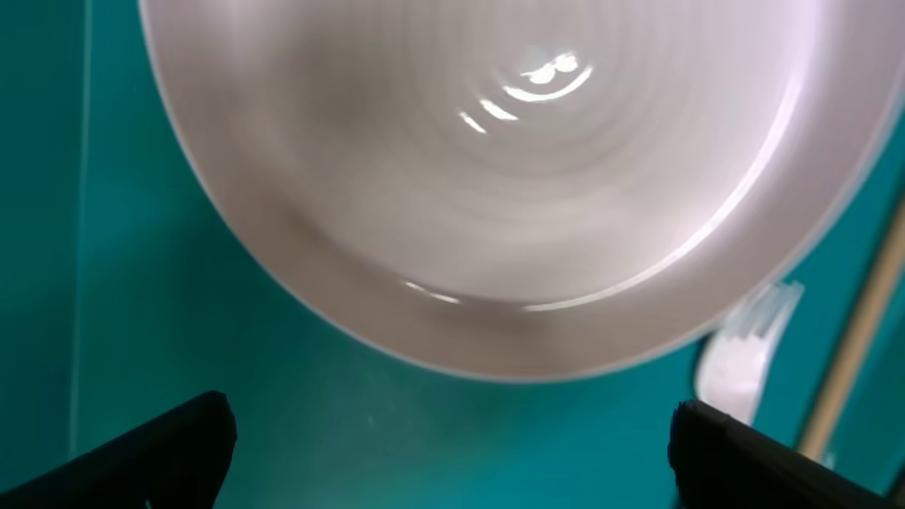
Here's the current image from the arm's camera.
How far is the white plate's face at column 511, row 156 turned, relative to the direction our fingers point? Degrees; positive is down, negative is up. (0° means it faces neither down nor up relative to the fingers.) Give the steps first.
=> Normal (right, down, forward): (0.10, 0.23, -0.97)
Fingers: (0.01, -0.44, 0.90)
Result: -12
